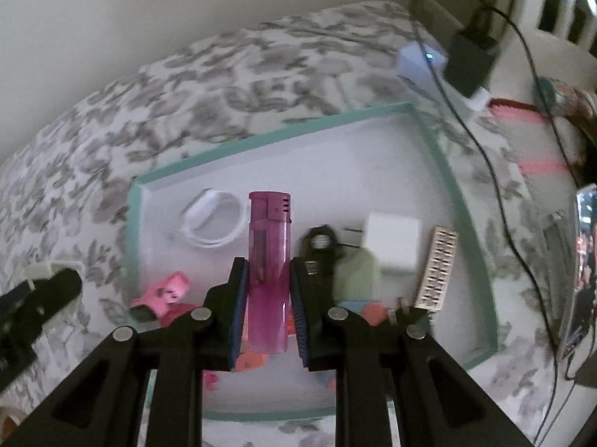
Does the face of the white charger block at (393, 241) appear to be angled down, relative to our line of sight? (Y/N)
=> N
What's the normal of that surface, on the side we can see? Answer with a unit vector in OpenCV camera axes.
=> [-0.13, -0.31, -0.94]
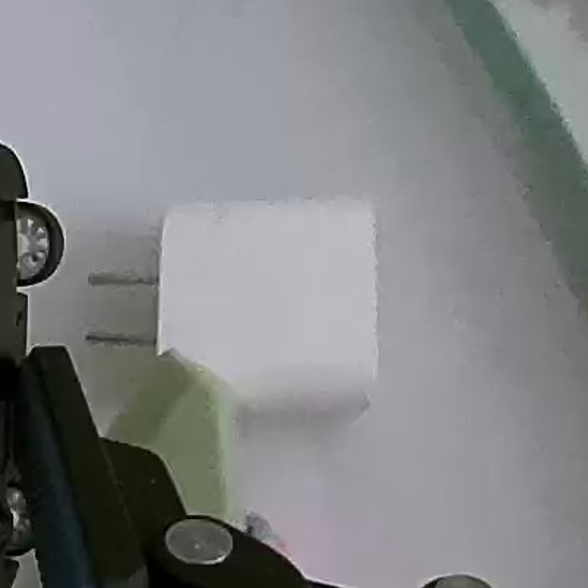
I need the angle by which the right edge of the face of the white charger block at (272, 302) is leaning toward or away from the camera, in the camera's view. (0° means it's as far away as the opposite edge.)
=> away by 2 deg
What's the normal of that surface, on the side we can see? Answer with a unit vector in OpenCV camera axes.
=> [0.07, -0.17, -0.98]
